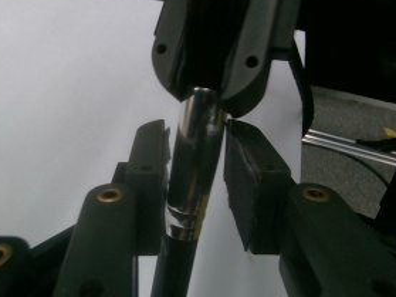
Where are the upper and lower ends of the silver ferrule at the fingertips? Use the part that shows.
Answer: (x=209, y=89) and (x=178, y=239)
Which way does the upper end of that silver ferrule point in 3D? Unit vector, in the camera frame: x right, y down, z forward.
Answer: [0.20, -0.93, -0.31]
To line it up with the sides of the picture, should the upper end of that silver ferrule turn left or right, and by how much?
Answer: turn it left by 12°
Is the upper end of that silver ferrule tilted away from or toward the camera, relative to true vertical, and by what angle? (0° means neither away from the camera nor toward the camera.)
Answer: away by 29°
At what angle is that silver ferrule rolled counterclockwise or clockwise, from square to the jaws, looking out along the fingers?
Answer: clockwise by 10°
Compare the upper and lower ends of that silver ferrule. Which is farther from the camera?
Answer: lower
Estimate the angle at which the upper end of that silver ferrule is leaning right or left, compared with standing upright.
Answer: left by 2°
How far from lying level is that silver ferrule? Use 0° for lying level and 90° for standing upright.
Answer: 61°
